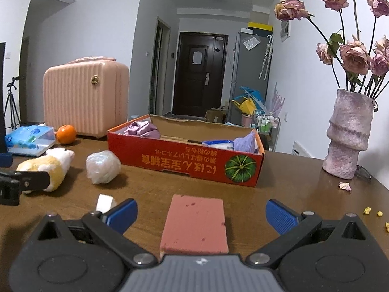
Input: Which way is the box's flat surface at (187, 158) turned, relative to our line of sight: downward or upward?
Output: down
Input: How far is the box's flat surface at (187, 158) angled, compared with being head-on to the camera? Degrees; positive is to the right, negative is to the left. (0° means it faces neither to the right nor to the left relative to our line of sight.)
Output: -15
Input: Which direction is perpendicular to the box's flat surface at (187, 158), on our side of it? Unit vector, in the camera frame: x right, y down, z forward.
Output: x=-0.21, y=0.34, z=-0.92
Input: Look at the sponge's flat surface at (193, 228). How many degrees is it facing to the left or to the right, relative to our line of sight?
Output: 6 degrees right
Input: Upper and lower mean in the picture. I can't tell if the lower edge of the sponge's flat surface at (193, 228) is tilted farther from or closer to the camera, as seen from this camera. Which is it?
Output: closer
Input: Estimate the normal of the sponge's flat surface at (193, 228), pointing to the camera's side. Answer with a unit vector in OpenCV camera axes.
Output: x=0.08, y=-0.94, z=-0.32
